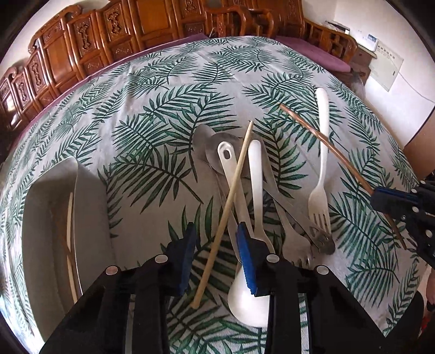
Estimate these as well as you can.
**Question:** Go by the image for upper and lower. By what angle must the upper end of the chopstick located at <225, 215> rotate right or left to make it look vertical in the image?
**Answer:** Turn it 17 deg left

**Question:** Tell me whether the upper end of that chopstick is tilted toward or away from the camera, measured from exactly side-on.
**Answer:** Away

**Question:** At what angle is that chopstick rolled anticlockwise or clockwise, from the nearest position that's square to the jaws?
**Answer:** 21 deg clockwise

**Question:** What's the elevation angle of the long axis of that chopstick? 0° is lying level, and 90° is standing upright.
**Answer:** 5 deg

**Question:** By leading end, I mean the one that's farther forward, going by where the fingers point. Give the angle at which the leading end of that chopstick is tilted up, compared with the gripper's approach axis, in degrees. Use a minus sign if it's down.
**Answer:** 55

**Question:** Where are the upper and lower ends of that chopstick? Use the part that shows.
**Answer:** <252, 120> and <194, 308>

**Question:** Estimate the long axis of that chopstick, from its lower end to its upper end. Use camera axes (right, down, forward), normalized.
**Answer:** x=0.30, y=-0.88, z=0.37

